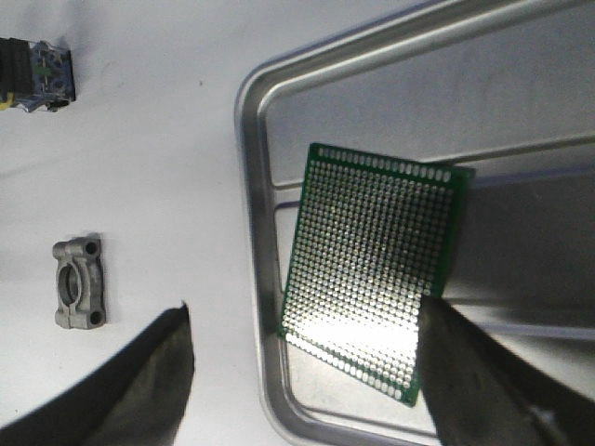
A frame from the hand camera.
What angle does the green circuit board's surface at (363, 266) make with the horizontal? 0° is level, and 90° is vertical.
1 degree.
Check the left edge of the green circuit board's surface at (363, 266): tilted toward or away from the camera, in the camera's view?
Away.
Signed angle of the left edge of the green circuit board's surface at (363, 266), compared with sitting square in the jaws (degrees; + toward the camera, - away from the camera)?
-37
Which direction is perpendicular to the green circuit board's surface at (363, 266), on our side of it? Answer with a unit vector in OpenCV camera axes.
x=-0.61, y=0.06, z=-0.79
